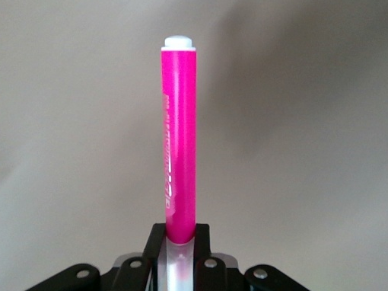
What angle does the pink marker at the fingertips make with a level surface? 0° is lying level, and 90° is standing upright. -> 14 degrees.
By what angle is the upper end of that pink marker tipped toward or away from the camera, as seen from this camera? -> Toward by 20 degrees.
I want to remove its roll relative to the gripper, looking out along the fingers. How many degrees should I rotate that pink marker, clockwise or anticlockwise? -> Turn it anticlockwise by 2 degrees.
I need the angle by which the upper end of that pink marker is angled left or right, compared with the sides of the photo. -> 0 degrees.
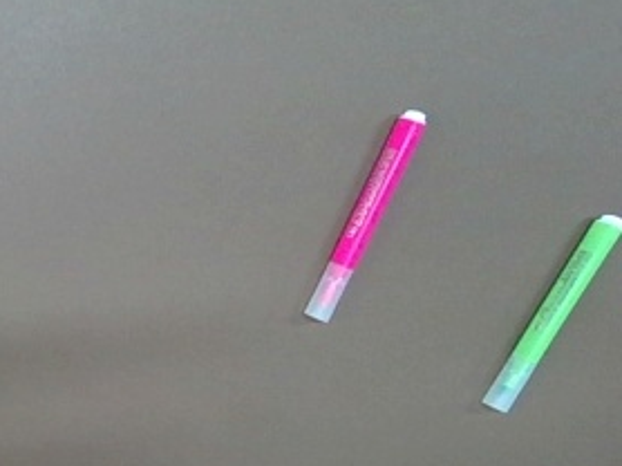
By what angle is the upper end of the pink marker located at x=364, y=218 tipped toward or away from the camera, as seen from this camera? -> Away by 2 degrees.
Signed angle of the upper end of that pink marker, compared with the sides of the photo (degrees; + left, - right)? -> -26
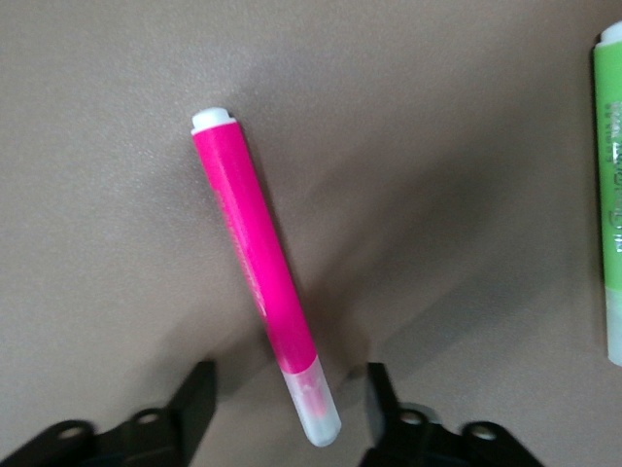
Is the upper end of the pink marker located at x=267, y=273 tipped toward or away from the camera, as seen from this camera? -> Toward.
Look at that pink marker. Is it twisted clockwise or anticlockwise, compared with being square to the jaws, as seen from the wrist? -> Anticlockwise.
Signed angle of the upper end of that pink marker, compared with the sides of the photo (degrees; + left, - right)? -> 20
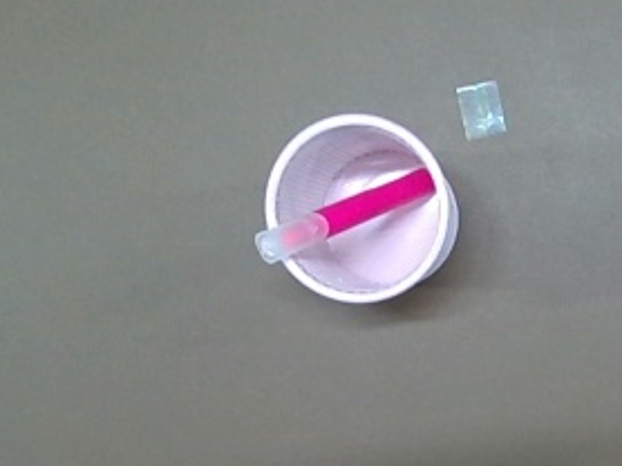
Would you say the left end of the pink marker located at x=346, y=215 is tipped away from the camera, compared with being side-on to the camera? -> No.
